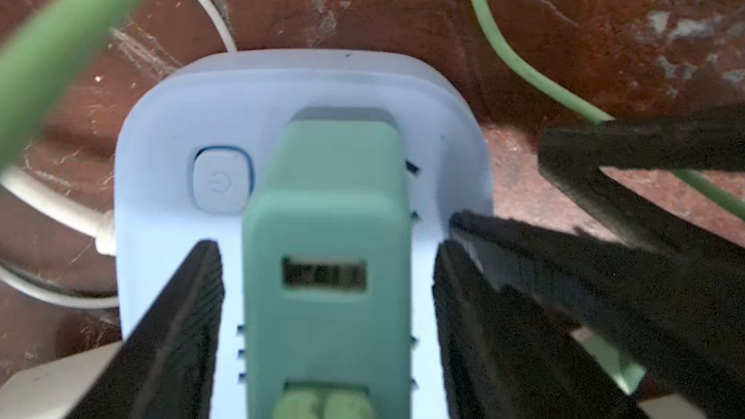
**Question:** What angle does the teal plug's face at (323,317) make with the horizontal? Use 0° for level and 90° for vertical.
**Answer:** 5 deg.

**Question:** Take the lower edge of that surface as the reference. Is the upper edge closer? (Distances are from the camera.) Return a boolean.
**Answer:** True

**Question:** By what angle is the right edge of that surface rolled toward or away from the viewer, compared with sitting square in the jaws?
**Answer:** 5 deg toward.

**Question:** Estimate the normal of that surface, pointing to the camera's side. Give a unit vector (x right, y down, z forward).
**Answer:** (0.02, 0.40, -0.92)

